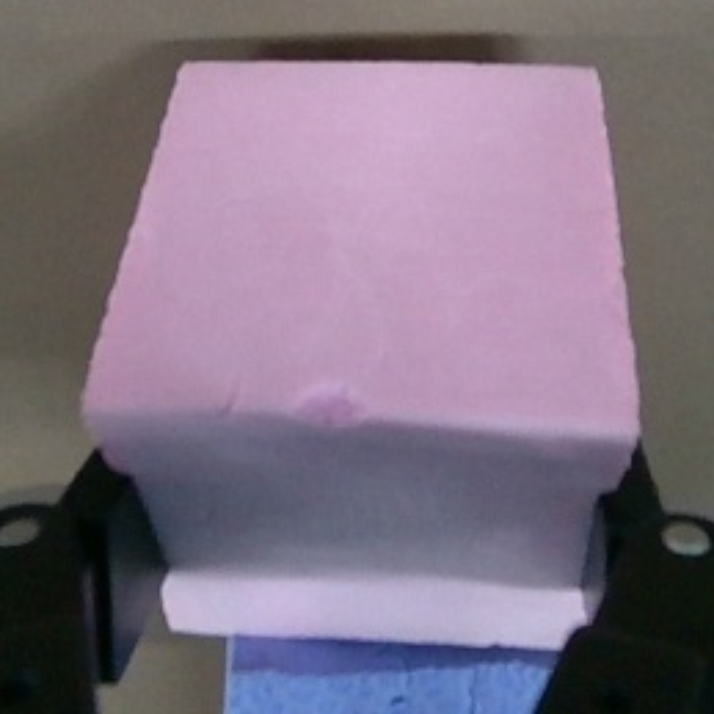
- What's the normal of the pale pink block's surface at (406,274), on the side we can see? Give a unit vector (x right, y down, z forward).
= [-0.04, -0.49, -0.87]
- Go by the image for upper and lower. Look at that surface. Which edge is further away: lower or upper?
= upper
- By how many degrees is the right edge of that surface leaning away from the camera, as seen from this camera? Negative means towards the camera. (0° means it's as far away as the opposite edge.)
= 0
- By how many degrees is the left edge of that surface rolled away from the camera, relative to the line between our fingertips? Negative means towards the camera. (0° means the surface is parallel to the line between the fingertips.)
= -2
